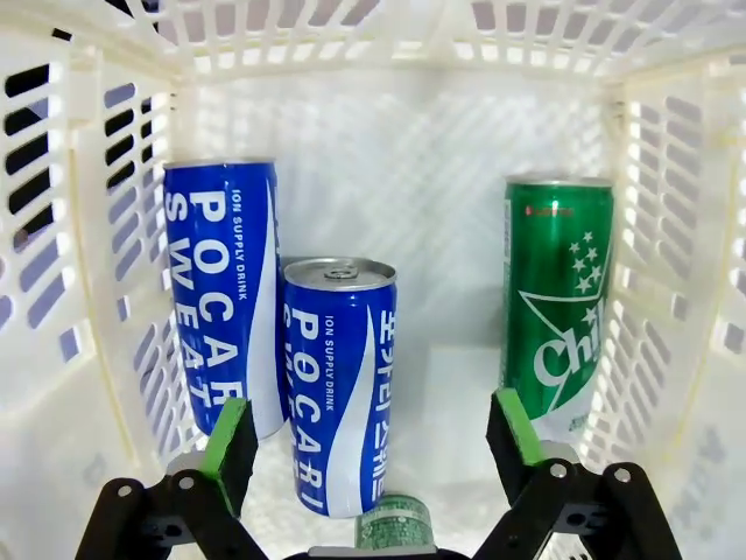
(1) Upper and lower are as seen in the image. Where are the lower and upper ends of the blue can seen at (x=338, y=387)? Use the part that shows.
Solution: (x=340, y=517) and (x=339, y=258)
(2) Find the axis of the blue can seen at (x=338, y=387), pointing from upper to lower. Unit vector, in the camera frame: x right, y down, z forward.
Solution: [-0.03, 0.96, 0.27]
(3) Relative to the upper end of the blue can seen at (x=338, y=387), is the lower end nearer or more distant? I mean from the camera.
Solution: More distant
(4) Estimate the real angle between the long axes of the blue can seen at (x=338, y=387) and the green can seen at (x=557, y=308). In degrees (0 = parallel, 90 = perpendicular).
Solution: 7 deg
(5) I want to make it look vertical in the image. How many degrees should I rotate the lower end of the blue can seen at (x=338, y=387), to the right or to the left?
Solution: 0 deg
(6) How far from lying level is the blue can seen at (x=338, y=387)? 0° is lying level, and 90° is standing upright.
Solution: 0 deg
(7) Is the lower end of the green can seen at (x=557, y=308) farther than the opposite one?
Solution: Yes
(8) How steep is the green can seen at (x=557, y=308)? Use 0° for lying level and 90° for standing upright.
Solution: 0 deg
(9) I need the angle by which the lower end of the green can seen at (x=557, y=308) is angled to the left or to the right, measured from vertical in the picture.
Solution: 4 deg to the left
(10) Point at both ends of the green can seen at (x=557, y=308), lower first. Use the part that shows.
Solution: (x=542, y=440) and (x=560, y=175)
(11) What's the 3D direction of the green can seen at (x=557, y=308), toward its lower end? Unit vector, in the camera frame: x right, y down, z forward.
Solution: [0.08, 0.95, 0.29]
